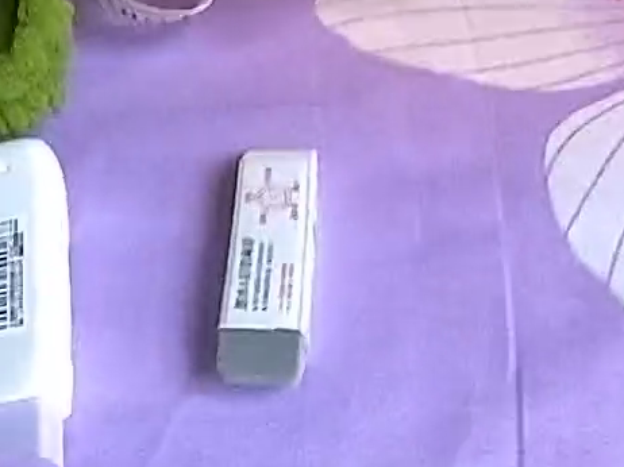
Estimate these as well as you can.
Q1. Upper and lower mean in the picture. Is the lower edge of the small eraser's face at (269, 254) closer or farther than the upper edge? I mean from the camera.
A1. Closer.

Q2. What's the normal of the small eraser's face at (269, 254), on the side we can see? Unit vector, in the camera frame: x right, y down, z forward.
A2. (-0.04, -0.66, -0.75)

